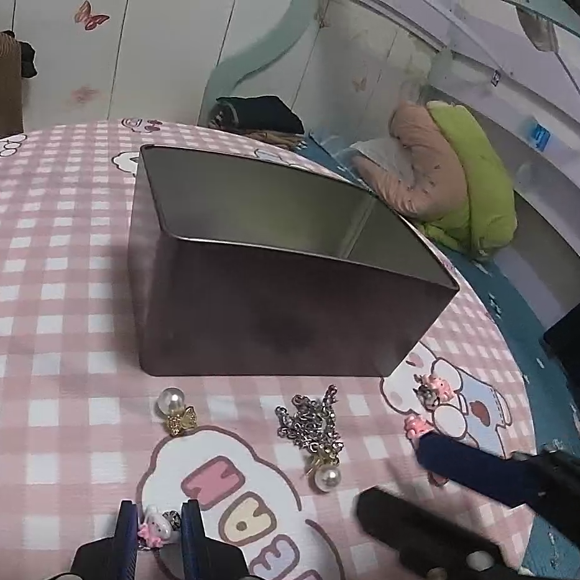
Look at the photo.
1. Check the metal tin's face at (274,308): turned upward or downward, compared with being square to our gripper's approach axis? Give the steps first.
Normal (right, down, forward): [0.33, 0.65, -0.69]
Fingers: [-0.33, 0.06, 0.94]
Result: Down.
